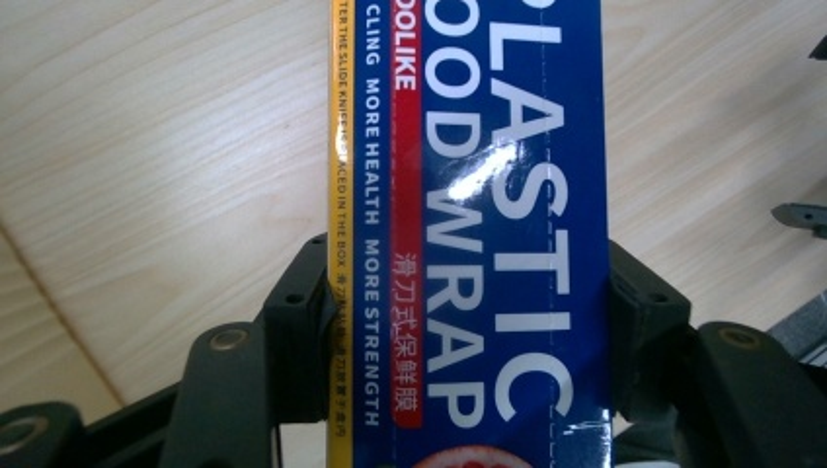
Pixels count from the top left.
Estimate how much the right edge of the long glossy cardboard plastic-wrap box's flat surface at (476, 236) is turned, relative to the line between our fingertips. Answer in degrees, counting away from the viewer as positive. 3
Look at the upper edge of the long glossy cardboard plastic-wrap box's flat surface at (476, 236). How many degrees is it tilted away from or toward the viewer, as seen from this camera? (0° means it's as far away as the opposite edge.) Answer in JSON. {"direction": "away", "degrees": 5}
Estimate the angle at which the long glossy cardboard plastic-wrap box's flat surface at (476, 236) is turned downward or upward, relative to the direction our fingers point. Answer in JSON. {"direction": "up", "degrees": 24}
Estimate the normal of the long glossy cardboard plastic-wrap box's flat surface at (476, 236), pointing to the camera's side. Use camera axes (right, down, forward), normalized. (0.06, -0.10, -0.99)
